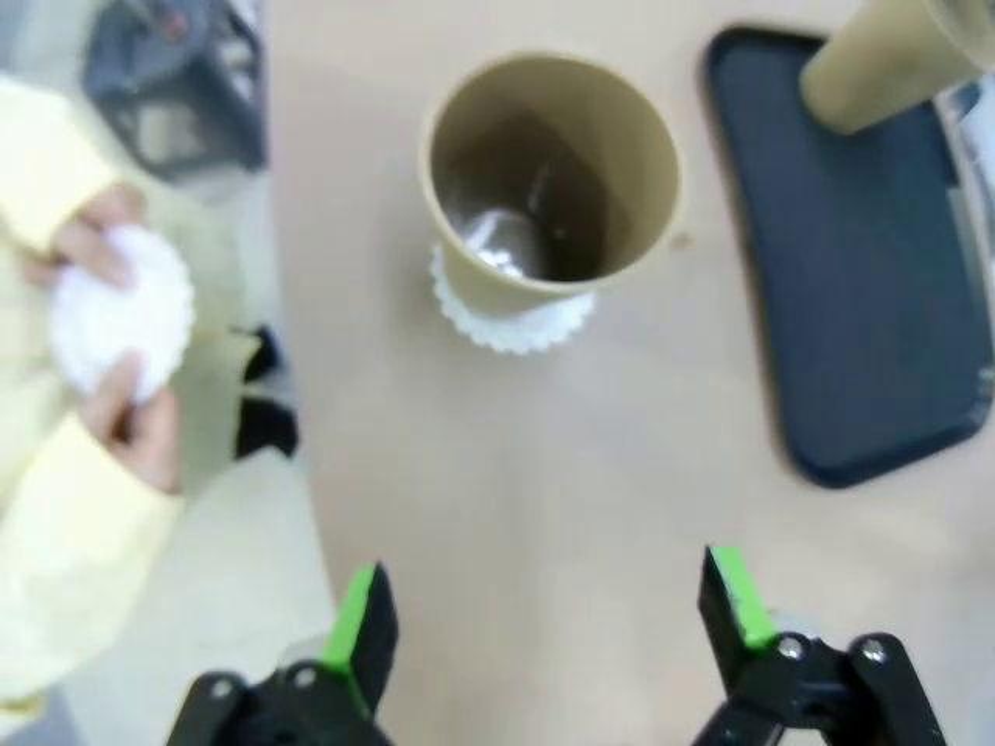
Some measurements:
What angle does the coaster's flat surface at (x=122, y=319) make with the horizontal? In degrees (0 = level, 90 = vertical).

7 degrees

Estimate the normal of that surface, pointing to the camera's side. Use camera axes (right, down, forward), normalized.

[0.23, 0.01, -0.97]

